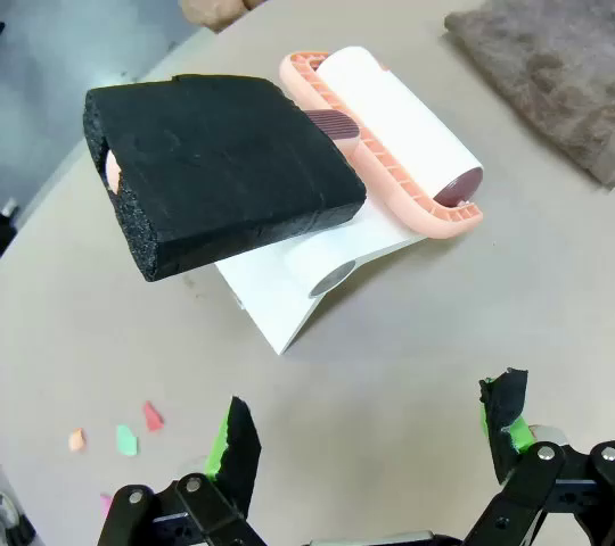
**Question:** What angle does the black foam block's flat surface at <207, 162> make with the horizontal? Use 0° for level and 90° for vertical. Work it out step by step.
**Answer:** Normal (right, down, forward): [0.39, -0.52, -0.76]
Up: [-0.25, -0.15, -0.96]
Result: 45 deg

